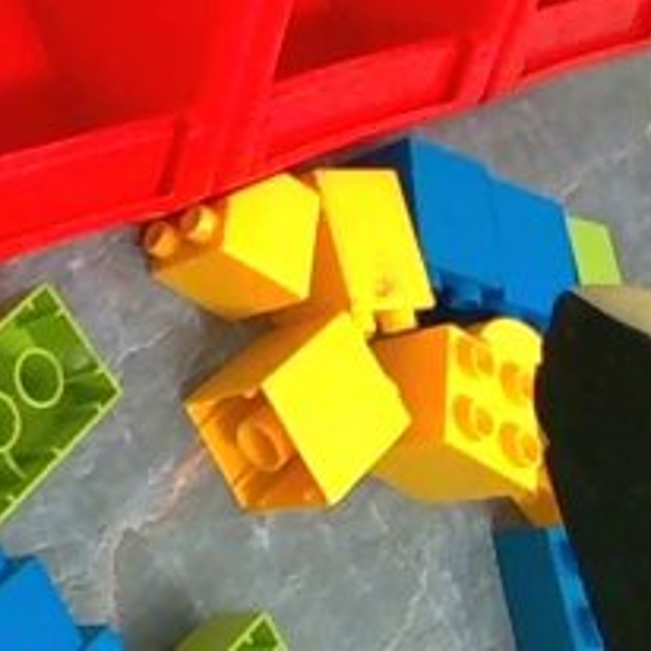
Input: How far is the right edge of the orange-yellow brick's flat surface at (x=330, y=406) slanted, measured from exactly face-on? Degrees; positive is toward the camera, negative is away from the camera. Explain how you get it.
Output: Normal (right, down, forward): x=0.67, y=-0.23, z=-0.71
Result: -43
